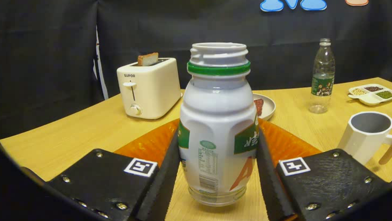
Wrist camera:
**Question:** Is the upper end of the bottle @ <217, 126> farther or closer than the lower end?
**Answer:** closer

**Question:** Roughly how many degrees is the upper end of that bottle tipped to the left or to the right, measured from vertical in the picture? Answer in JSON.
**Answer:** {"direction": "right", "degrees": 4}

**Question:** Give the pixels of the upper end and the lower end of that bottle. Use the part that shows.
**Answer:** <223, 42> and <211, 206>

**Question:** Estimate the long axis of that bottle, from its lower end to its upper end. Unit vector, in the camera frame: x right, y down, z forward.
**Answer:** (0.04, -0.94, -0.35)

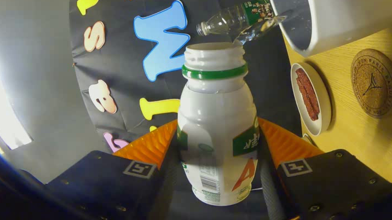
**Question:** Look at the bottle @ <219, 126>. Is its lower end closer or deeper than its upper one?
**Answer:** deeper

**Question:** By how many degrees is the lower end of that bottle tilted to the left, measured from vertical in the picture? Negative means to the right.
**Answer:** -7

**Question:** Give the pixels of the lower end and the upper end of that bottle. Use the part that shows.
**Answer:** <230, 205> and <210, 42>

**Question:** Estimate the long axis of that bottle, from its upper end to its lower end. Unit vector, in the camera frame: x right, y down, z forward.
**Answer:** (0.11, 0.93, 0.34)

